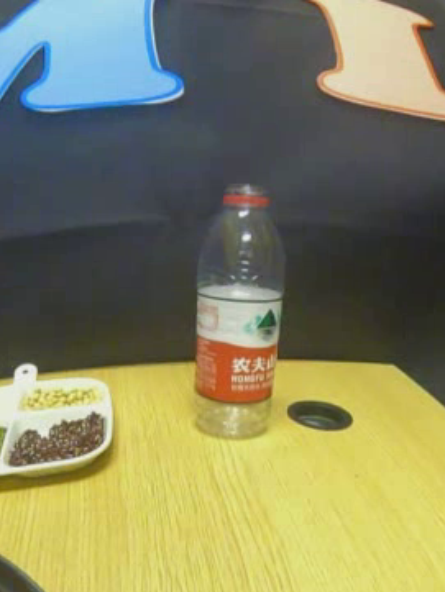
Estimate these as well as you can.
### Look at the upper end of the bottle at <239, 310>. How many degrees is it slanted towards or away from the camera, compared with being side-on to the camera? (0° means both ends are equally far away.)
towards by 5°

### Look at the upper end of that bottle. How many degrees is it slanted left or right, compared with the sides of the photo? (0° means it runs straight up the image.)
right by 3°

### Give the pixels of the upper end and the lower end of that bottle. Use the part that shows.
<245, 186> and <231, 437>

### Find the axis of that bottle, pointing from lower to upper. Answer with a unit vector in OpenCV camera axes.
[0.05, -1.00, -0.05]

